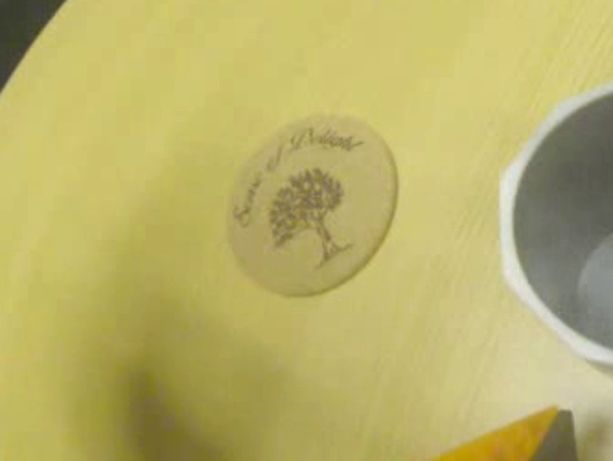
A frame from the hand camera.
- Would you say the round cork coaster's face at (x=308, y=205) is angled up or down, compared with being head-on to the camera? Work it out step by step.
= Normal (right, down, forward): (-0.52, -0.32, -0.79)
Result: Up
